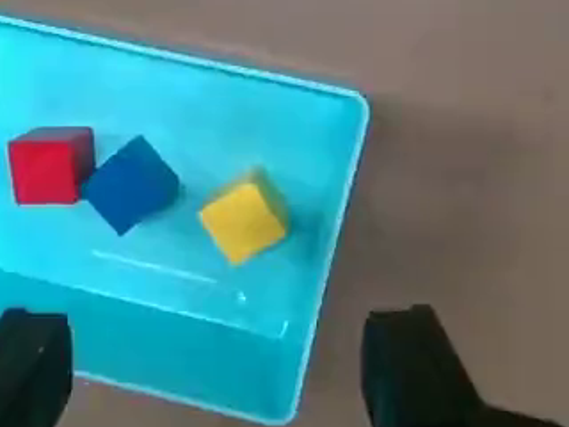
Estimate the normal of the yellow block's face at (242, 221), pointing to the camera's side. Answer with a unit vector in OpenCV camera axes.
[-0.10, 0.18, -0.98]
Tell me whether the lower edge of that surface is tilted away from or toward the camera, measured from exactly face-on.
Away.
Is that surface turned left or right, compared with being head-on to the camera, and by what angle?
9° left.
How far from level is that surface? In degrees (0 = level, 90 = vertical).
9°.
